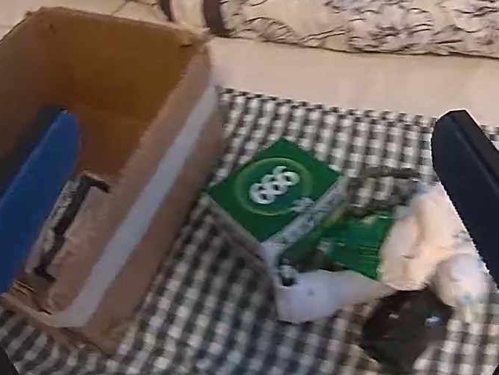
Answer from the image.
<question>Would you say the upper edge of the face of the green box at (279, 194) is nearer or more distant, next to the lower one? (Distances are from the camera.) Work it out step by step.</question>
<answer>Normal (right, down, forward): x=-0.14, y=-0.59, z=-0.80
Result: more distant</answer>
